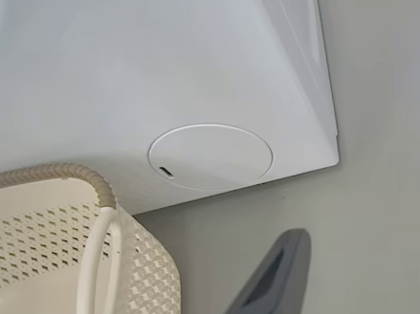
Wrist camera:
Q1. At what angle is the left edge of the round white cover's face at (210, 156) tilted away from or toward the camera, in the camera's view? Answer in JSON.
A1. {"direction": "away", "degrees": 2}

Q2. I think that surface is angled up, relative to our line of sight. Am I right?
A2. No

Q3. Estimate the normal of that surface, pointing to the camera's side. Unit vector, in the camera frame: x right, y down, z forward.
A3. (-0.02, 0.83, -0.56)

